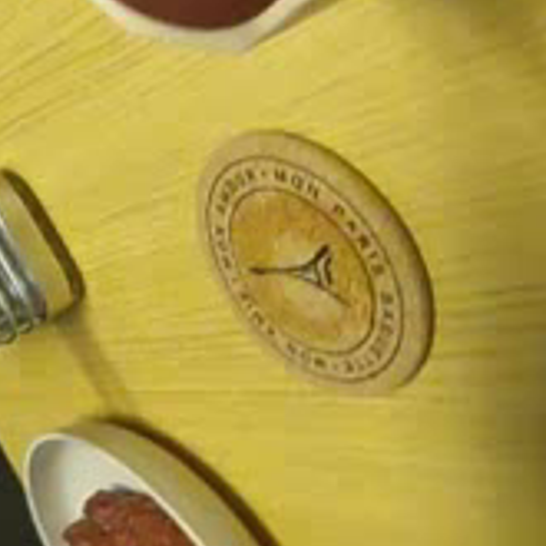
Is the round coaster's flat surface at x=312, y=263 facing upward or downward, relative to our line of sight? Downward.
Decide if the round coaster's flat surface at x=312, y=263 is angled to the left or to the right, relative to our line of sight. To the left.
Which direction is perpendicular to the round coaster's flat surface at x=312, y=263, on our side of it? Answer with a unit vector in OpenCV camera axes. [-0.68, 0.42, -0.61]
